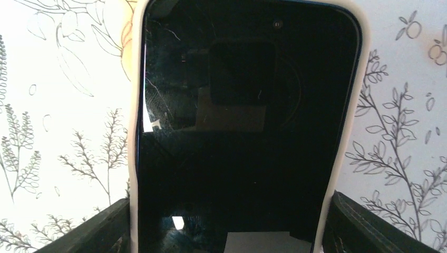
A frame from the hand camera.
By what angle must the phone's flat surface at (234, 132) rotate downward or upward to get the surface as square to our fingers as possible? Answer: Turn it downward by 14°
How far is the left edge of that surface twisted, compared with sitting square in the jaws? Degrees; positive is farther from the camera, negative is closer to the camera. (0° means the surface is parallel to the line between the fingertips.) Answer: -2
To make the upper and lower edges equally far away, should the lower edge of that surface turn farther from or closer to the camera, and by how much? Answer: Turn it closer to the camera by 13°
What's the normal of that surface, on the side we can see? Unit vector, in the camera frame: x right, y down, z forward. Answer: x=0.00, y=0.19, z=-0.98
